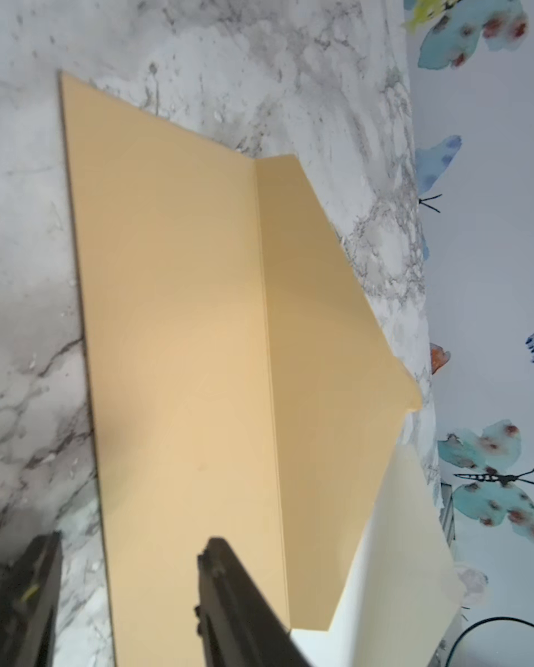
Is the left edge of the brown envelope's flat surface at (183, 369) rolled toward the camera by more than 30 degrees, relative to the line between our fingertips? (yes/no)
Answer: Yes
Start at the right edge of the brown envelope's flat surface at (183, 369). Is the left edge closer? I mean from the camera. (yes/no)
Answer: Yes
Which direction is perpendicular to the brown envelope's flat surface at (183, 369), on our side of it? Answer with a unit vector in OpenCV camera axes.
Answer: x=0.89, y=-0.03, z=-0.46
